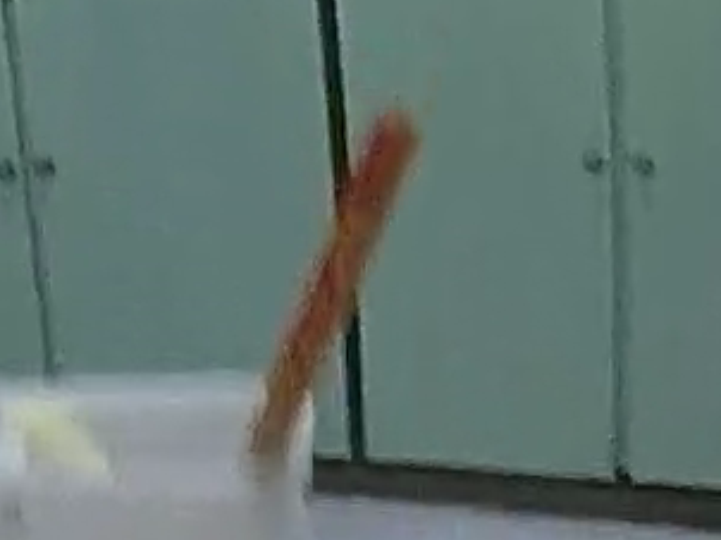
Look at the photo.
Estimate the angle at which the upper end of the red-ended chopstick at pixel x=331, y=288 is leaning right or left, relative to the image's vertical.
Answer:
Right by 23°.
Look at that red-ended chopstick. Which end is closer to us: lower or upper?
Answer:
The upper end.
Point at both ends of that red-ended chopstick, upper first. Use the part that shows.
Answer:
x=405, y=111 and x=254, y=465
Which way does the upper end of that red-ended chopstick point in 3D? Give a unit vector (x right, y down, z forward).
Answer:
x=0.35, y=-0.78, z=-0.53
